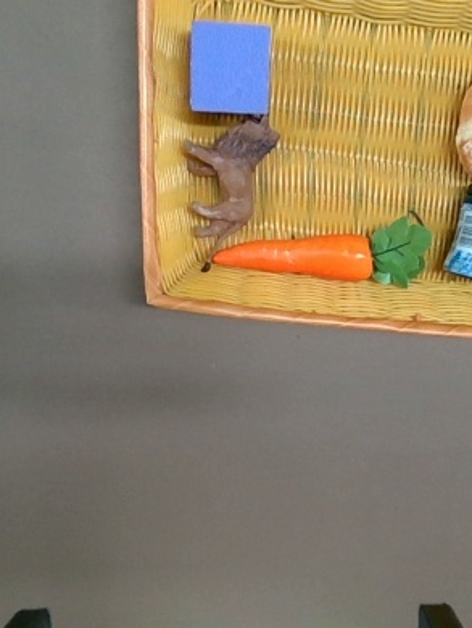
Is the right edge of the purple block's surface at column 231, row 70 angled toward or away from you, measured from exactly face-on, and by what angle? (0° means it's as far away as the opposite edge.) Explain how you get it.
Normal (right, down, forward): x=0.02, y=0.23, z=-0.97
Result: Away from me by 1°.

